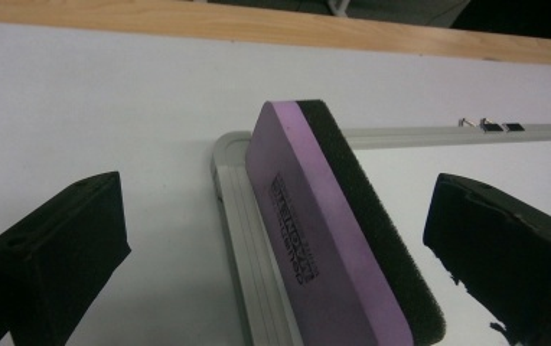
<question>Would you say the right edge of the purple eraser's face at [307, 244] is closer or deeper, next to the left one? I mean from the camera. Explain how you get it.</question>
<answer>Normal (right, down, forward): [-0.89, 0.08, -0.45]
Result: Closer.</answer>
